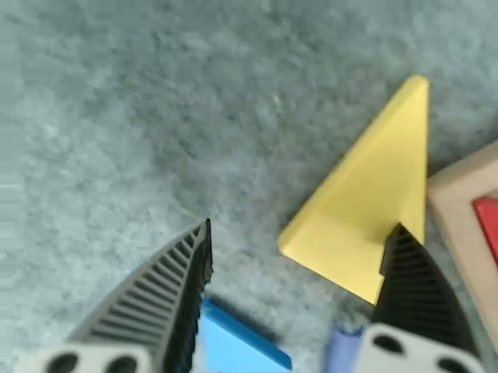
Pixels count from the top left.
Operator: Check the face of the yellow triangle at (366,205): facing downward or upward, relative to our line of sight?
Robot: down
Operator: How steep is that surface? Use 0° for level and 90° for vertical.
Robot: 0 degrees
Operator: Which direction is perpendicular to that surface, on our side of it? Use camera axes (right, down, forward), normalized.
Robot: [-0.02, 0.37, -0.93]
